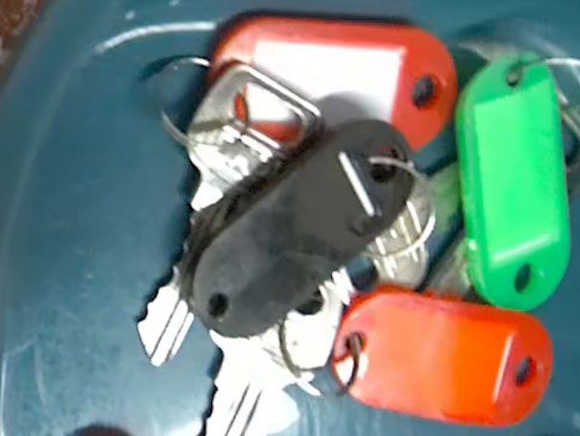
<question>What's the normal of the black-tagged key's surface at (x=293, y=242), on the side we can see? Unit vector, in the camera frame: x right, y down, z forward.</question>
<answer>x=0.50, y=0.19, z=-0.84</answer>
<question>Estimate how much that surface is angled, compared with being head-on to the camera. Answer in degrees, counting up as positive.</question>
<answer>-14</answer>
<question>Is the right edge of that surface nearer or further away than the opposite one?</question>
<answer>Further away.</answer>
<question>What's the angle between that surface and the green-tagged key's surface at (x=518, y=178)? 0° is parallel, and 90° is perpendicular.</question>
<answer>2°.</answer>
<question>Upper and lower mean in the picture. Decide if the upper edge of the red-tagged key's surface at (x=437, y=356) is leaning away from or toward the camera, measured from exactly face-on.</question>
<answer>Toward.</answer>
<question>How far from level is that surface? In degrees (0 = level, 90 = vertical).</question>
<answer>4°.</answer>
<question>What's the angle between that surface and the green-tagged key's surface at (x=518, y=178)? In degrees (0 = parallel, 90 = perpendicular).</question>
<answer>1°.</answer>
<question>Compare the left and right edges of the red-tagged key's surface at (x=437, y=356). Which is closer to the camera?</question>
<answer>Left.</answer>
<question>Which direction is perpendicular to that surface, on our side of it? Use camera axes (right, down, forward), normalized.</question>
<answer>x=0.46, y=0.18, z=-0.87</answer>
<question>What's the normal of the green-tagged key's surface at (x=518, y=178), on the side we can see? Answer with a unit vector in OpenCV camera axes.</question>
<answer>x=0.48, y=0.18, z=-0.86</answer>
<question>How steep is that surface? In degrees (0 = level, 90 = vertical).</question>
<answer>3°.</answer>
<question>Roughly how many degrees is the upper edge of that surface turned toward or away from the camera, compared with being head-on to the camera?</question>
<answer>10° toward.</answer>
